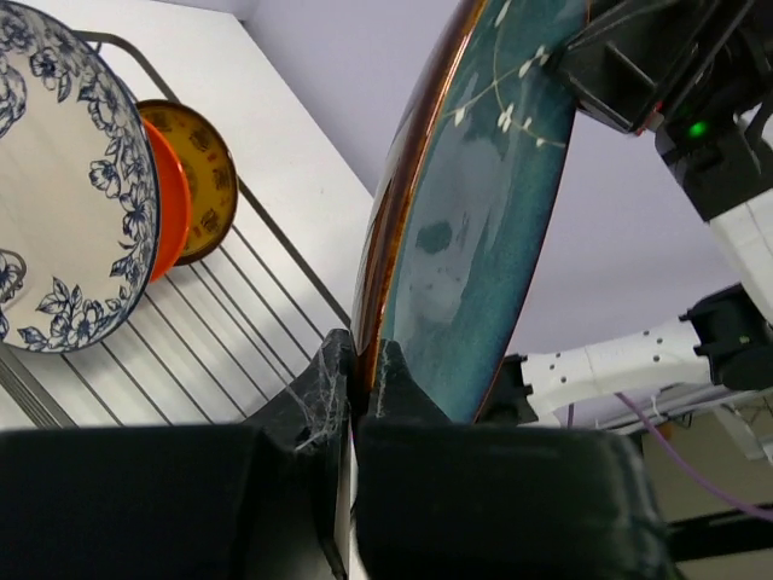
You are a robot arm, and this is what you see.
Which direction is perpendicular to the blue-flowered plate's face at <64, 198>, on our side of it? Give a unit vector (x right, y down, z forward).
(-0.24, 0.23, -0.94)
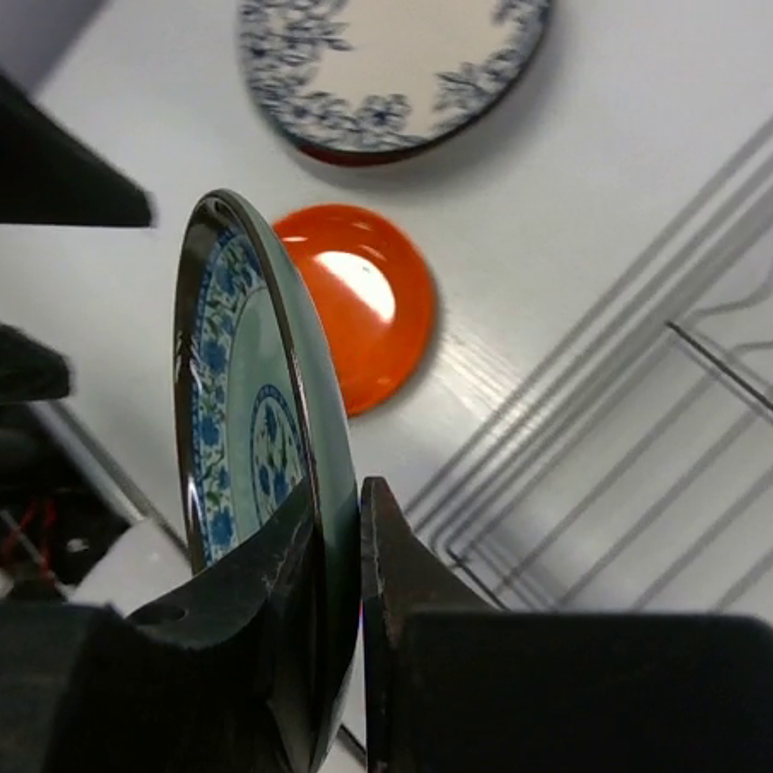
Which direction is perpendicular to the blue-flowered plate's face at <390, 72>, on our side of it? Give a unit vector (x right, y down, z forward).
(-0.24, -0.19, -0.95)
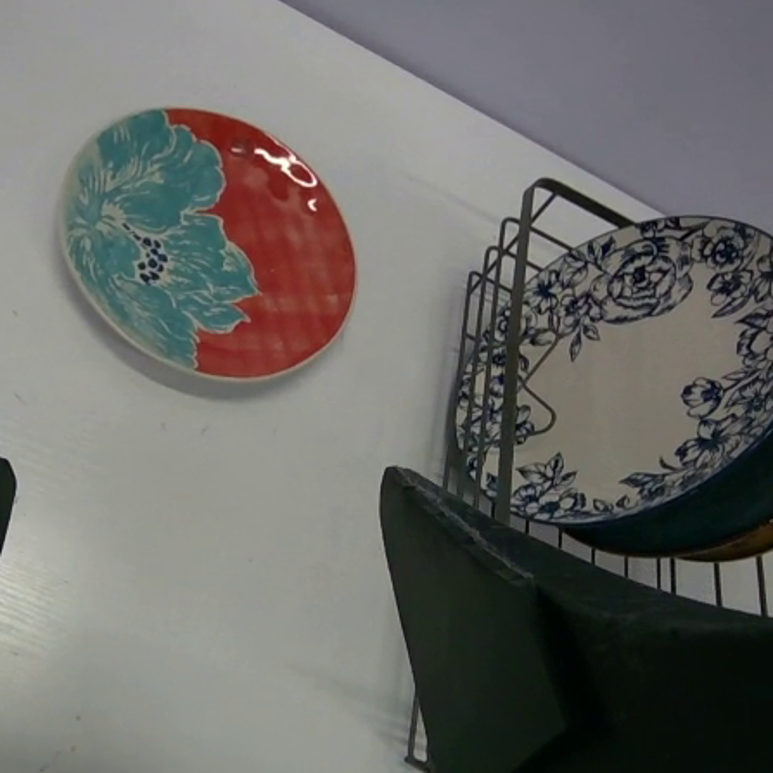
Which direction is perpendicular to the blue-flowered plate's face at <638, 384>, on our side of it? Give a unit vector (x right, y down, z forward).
(-0.68, -0.47, -0.56)
